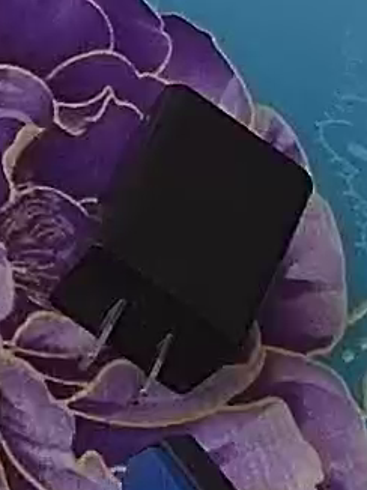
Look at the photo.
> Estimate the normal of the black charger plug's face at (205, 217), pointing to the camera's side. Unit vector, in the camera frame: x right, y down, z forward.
(0.45, -0.45, -0.77)
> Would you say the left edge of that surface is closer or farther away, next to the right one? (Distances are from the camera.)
Closer
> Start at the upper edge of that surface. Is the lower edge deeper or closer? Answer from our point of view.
Closer
